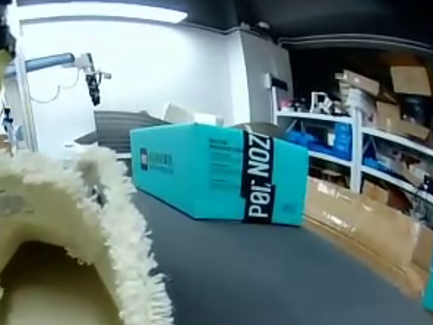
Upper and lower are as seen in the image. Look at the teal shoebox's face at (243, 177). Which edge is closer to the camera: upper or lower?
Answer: upper
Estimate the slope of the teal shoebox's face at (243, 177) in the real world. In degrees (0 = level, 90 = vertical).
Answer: 89 degrees
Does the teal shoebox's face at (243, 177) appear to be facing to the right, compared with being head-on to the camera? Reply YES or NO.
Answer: YES
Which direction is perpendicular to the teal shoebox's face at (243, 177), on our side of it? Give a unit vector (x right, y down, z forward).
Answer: (0.49, 0.10, -0.87)
